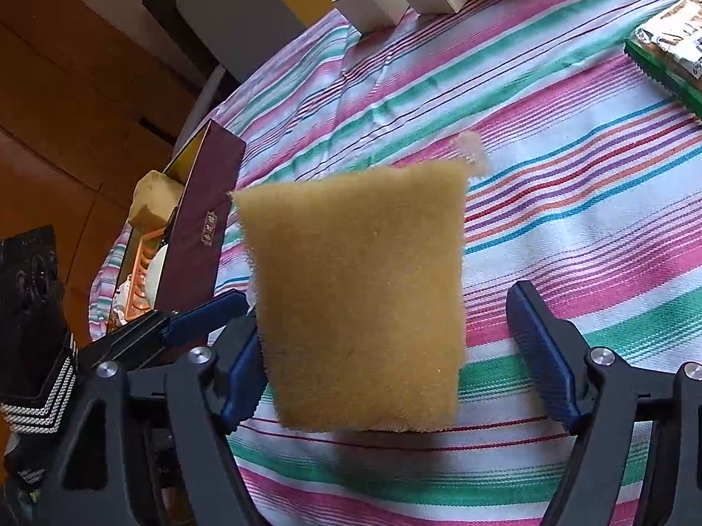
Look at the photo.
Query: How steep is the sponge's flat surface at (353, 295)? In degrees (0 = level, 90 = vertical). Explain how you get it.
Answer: Normal (right, down, forward): [-0.13, 0.20, -0.97]
Up: [-0.67, -0.34, -0.66]
Result: 49°
